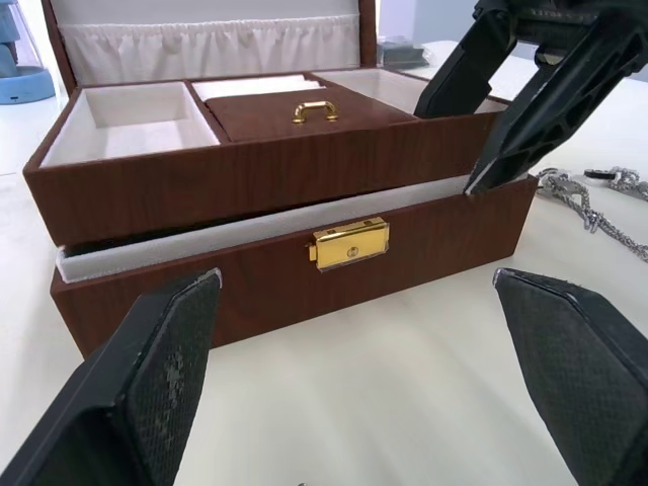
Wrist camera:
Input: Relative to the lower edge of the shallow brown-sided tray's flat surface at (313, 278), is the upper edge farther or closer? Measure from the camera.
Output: Closer
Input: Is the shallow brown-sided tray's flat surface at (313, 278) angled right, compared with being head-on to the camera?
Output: Yes
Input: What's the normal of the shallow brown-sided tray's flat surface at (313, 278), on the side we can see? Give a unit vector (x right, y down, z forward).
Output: [0.38, 0.52, -0.76]
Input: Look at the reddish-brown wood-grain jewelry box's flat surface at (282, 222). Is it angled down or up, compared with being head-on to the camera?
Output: Down
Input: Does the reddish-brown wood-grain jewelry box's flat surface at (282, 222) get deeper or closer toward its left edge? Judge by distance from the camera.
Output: Closer
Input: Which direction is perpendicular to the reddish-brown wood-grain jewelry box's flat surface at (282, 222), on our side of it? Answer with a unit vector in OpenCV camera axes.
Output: [0.38, 0.42, -0.83]
